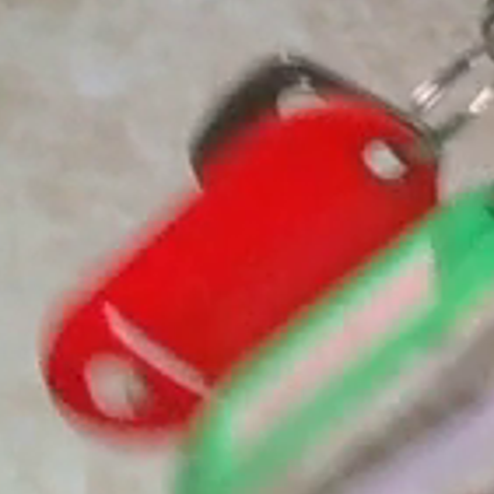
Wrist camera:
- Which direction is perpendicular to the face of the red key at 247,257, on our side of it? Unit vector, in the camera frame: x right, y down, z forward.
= x=-0.25, y=0.02, z=-0.97
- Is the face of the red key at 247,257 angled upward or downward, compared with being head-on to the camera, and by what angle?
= Downward by 1°.
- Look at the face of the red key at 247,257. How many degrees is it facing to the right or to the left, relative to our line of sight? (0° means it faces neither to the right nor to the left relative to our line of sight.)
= To the left by 15°.
